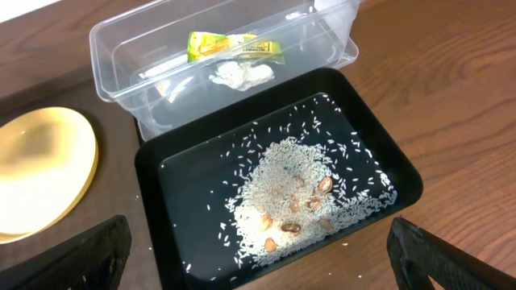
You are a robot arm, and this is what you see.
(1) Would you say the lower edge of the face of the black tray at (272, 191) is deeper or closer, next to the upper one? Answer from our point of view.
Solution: closer
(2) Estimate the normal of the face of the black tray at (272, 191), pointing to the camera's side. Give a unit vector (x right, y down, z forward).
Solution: [-0.12, -0.42, -0.90]
